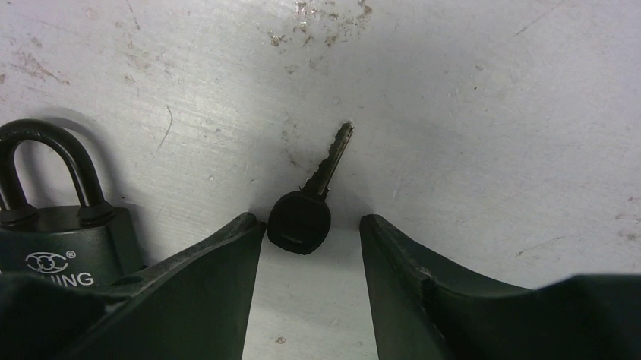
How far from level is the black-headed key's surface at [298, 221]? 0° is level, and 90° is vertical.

18 degrees

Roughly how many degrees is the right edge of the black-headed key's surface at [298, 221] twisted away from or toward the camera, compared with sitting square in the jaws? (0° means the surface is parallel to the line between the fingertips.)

away from the camera by 2 degrees

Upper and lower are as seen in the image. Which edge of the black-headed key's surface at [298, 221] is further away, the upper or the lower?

the lower edge

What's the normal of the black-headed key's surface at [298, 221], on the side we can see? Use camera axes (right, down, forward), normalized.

[0.05, 0.11, -0.99]

